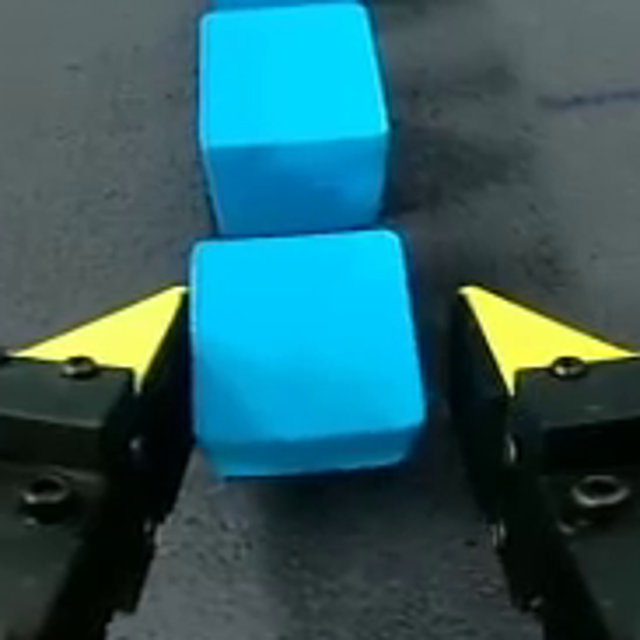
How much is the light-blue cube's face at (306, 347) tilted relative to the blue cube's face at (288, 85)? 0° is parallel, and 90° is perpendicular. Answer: 1 degree
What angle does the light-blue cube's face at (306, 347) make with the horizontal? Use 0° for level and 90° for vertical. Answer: 1 degree
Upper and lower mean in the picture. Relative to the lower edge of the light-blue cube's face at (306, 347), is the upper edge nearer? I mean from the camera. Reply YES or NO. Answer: NO
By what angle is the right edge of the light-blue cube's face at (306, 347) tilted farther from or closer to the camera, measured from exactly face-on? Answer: 3 degrees closer
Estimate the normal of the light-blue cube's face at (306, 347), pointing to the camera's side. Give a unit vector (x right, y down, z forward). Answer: (-0.03, -0.34, -0.94)
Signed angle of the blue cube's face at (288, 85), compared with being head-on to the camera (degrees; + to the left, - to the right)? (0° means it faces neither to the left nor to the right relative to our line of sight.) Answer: 4
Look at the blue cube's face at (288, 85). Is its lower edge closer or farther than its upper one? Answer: closer
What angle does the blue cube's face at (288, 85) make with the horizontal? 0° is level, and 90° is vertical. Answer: 1 degree
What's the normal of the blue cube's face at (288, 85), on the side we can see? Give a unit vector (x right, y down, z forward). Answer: (-0.02, -0.35, -0.94)
